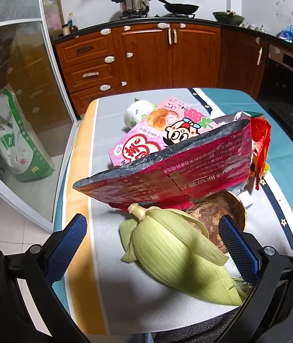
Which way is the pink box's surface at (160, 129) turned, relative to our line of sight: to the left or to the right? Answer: Left
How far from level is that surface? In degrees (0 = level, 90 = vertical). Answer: 26 degrees
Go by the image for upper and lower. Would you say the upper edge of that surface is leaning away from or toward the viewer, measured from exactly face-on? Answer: Away
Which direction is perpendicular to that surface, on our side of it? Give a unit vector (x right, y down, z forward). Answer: [-0.47, -0.40, -0.79]
